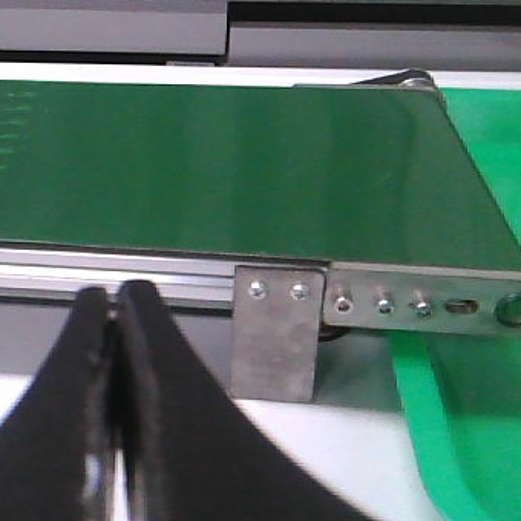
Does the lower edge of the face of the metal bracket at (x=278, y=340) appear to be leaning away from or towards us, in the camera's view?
Away
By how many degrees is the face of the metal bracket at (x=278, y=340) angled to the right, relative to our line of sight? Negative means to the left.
0
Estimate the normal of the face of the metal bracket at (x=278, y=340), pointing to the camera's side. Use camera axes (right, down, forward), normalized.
(-0.01, 0.62, -0.78)
